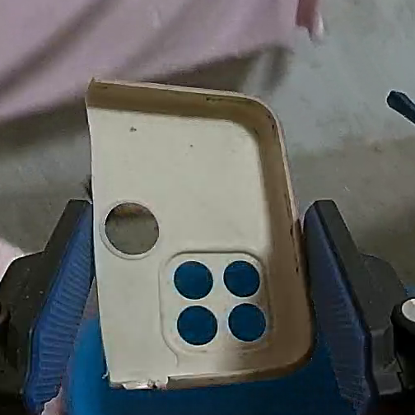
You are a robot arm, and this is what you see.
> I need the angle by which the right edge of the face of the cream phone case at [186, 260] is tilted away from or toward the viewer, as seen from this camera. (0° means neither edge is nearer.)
Away by 7°.
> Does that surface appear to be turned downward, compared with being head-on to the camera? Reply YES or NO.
NO
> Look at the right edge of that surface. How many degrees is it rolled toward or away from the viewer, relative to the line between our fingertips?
Away by 7°.
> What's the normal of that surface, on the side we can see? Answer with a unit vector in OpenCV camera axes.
x=0.16, y=-0.33, z=-0.93
